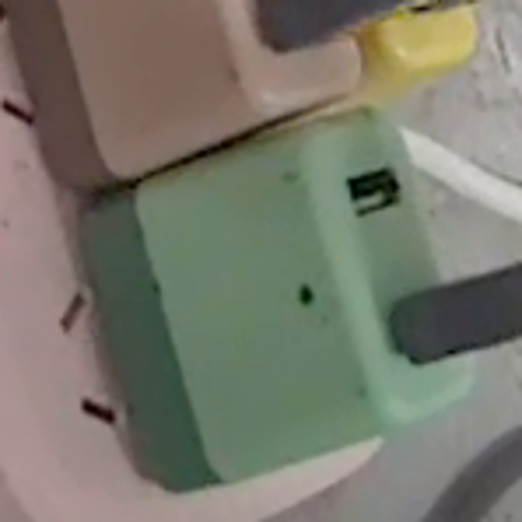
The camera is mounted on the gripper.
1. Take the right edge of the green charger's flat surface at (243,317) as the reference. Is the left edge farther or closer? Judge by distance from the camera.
Farther.
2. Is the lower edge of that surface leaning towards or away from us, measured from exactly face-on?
Away.
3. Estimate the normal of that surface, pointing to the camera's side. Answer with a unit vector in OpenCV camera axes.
(-0.39, 0.27, -0.88)
